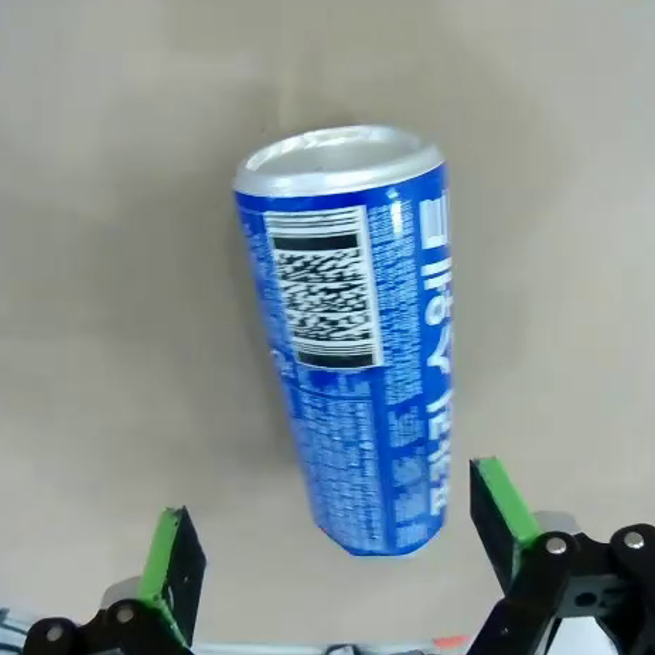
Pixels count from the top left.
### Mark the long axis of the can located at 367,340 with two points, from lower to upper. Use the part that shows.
385,555 and 342,127

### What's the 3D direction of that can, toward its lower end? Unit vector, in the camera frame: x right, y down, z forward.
x=0.13, y=0.86, z=0.49

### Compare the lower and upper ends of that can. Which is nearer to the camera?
upper

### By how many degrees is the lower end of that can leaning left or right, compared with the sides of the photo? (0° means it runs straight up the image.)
6 degrees right

